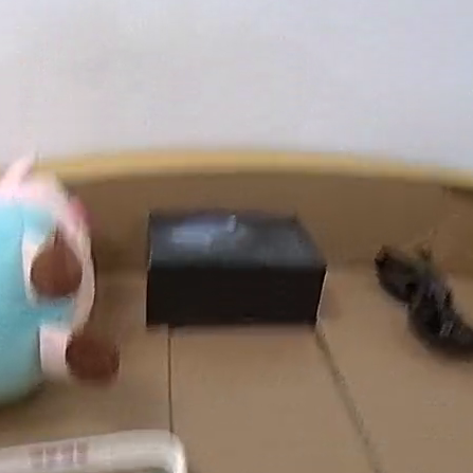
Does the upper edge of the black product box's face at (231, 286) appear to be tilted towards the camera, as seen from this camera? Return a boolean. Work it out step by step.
Normal (right, down, forward): [0.10, 0.29, -0.95]
Result: True

